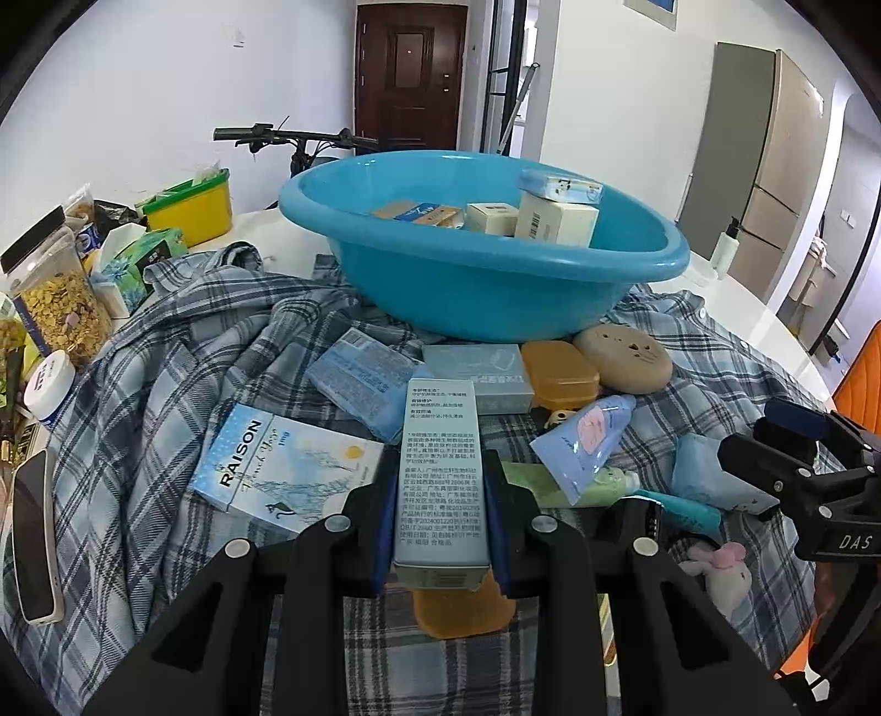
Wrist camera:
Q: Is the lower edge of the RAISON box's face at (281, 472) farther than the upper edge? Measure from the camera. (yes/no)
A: No.
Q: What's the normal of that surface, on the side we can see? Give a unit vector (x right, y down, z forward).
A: [0.13, -0.71, -0.70]
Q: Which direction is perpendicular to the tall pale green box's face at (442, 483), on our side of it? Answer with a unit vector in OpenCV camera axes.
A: [0.01, -0.74, -0.67]
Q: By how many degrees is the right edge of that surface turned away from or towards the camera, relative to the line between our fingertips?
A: Towards by 1 degree.
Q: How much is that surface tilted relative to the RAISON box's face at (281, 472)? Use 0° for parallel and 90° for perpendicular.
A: 7 degrees.
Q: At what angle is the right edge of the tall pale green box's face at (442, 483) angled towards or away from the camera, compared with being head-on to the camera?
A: Away by 1 degree.
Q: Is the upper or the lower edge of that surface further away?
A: Upper.
